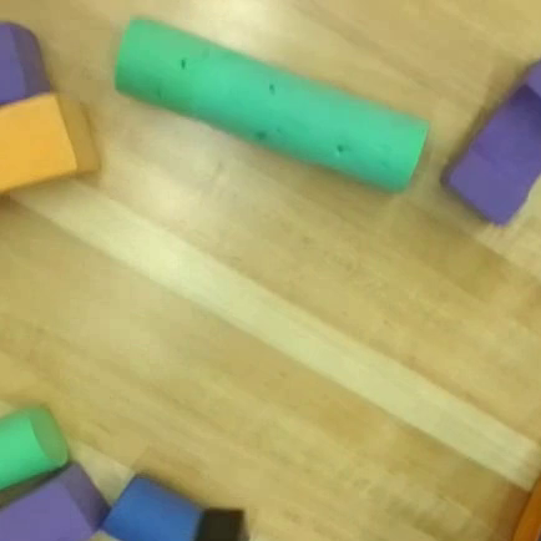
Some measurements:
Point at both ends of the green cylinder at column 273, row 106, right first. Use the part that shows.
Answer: column 417, row 162 and column 120, row 46
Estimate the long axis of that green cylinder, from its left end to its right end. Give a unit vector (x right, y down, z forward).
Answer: x=0.93, y=0.35, z=-0.11
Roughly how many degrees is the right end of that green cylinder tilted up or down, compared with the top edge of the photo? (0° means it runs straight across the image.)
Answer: Down by 21 degrees.
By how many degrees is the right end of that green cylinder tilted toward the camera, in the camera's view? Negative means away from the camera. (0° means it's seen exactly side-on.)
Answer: 10
